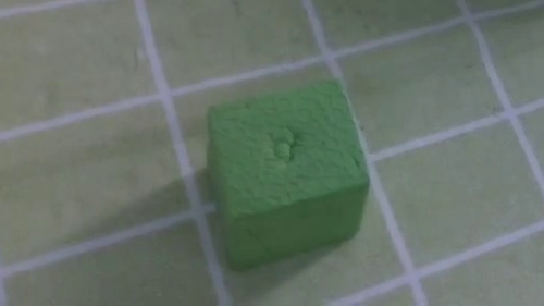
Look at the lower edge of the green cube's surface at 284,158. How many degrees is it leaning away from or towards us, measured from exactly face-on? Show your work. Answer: Normal (right, down, forward): (0.01, -0.46, -0.89)
Result: 27 degrees towards.
